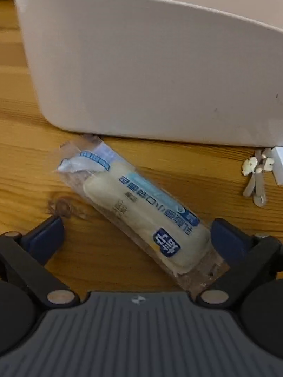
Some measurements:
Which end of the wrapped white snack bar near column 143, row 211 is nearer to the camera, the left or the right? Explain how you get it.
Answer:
Ends: right column 218, row 277; left column 71, row 142
Axis, left to right (right, down, forward): x=0.72, y=0.65, z=-0.26
Result: Right.
